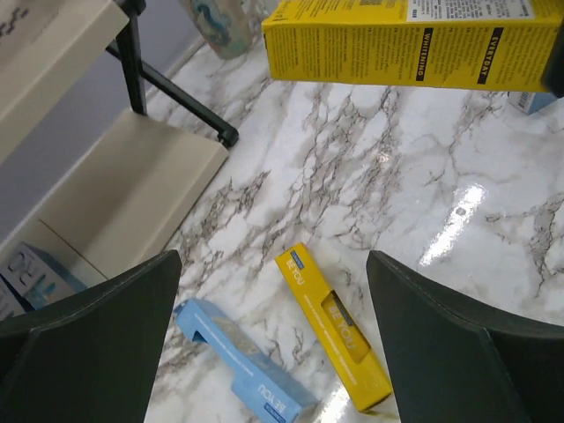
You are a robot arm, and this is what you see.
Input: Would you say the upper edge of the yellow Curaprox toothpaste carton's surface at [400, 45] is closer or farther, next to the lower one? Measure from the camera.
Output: closer
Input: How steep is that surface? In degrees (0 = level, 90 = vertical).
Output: 71 degrees
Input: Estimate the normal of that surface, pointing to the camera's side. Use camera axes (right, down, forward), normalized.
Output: (-0.29, 0.70, -0.65)
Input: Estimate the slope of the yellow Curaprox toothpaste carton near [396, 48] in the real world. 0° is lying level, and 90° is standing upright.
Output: 11 degrees
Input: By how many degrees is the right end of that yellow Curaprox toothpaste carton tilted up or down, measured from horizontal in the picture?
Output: 3 degrees down
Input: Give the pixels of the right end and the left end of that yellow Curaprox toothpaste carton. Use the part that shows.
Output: [557, 55] and [263, 42]
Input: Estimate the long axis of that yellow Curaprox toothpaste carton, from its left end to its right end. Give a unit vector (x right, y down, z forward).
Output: (0.95, 0.16, -0.26)
